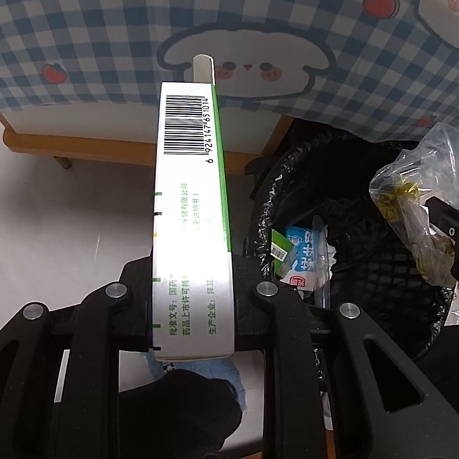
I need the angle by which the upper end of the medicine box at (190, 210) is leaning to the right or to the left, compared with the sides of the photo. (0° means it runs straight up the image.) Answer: left by 2°
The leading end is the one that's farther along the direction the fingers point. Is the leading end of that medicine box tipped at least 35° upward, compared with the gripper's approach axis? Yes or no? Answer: yes
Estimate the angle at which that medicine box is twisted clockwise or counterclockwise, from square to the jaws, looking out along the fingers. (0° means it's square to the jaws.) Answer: CCW by 2°
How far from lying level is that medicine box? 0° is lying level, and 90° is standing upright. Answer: 6°
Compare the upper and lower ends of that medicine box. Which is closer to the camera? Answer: lower
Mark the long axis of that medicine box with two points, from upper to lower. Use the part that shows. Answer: (185, 55) and (195, 362)
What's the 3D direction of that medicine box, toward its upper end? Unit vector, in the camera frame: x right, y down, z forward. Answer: x=-0.09, y=-0.96, z=0.28
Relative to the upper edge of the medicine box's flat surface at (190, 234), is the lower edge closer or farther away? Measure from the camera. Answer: closer
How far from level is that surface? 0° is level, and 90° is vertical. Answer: 6°
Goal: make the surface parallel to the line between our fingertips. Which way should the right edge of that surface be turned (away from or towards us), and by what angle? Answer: turn it towards us by 2°
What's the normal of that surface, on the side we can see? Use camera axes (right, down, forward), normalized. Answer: x=0.19, y=-0.29, z=-0.94
